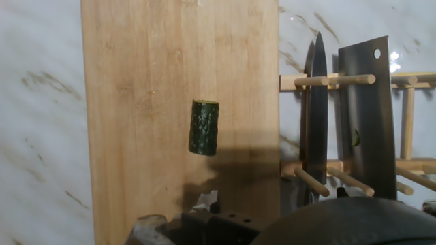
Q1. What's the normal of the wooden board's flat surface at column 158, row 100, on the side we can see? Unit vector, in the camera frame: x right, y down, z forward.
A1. [0.04, 0.09, -1.00]

